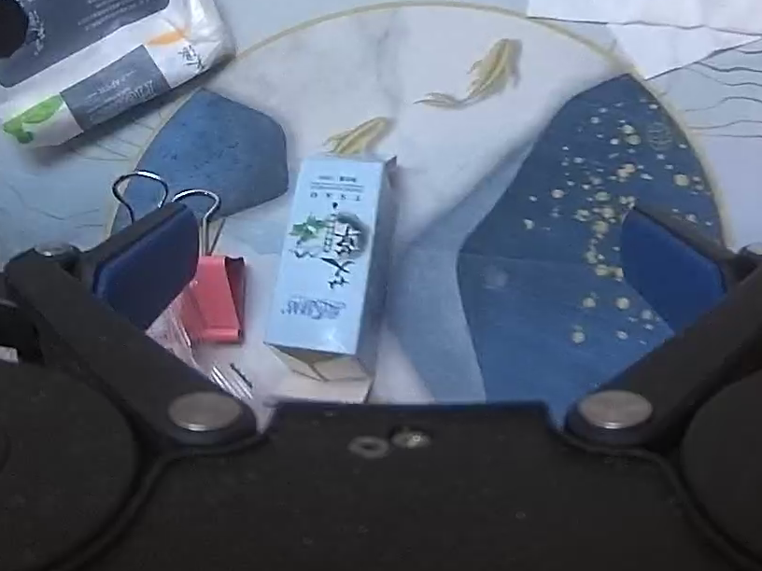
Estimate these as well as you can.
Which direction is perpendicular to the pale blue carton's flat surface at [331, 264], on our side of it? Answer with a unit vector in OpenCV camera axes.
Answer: x=-0.12, y=-0.35, z=-0.93
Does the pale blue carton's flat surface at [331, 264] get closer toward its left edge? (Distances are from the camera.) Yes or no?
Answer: no
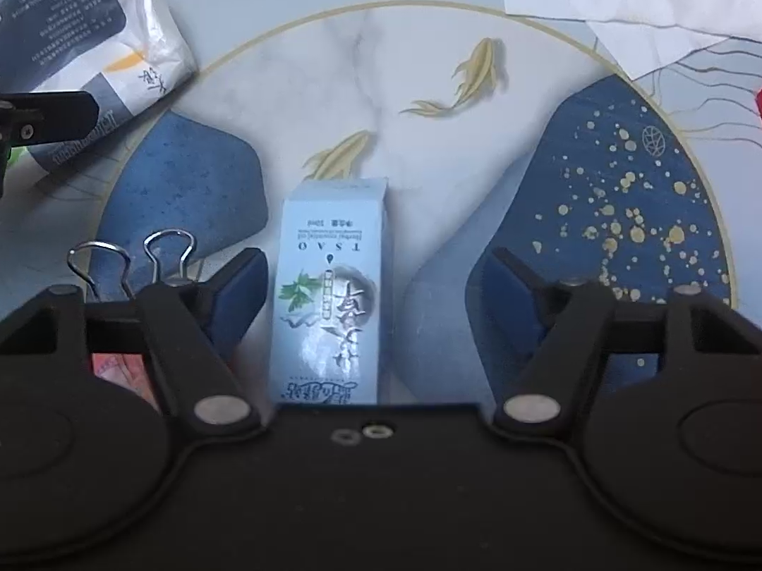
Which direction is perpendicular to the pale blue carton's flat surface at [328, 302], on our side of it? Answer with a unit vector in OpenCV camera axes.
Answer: x=-0.07, y=-0.22, z=-0.97
